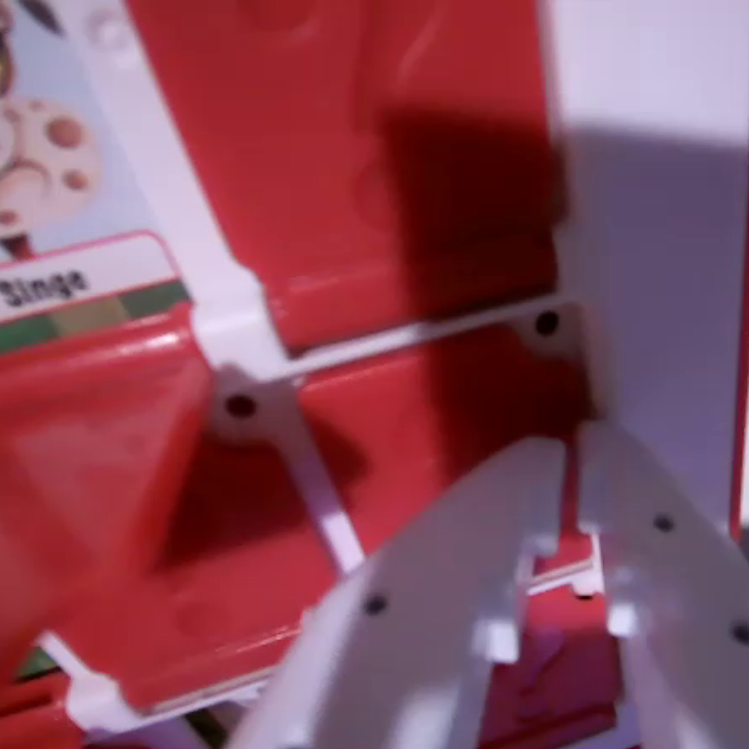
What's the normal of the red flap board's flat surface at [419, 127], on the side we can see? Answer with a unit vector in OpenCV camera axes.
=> [0.05, 0.45, -0.89]
